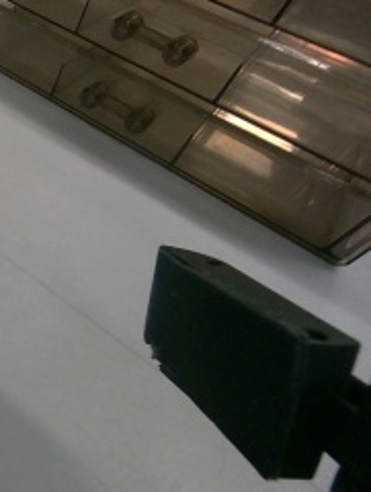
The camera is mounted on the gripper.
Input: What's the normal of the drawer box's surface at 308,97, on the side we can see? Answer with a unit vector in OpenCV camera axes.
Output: [-0.28, 0.51, -0.81]
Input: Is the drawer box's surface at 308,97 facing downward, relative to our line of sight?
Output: Yes
